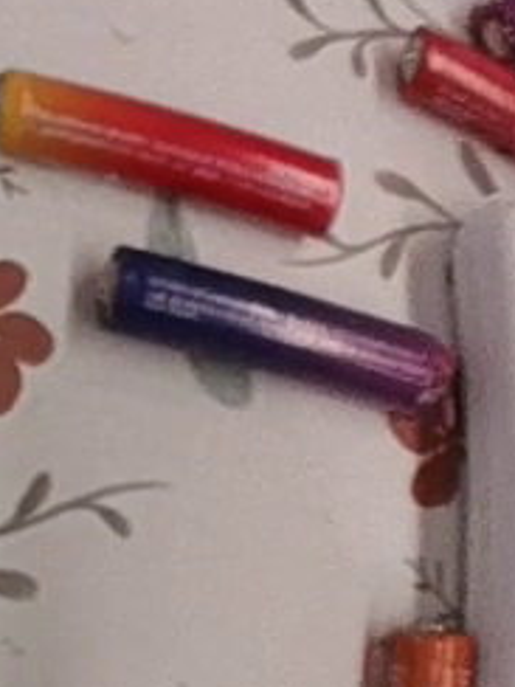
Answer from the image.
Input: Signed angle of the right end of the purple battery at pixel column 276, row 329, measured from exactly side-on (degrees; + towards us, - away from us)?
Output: -23
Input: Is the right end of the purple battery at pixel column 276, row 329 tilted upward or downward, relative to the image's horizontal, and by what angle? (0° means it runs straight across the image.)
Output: Down by 15°.
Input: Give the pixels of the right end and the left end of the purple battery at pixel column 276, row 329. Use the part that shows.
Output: column 453, row 381 and column 98, row 286
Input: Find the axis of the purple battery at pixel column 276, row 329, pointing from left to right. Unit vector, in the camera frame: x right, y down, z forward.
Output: x=0.91, y=0.21, z=0.36
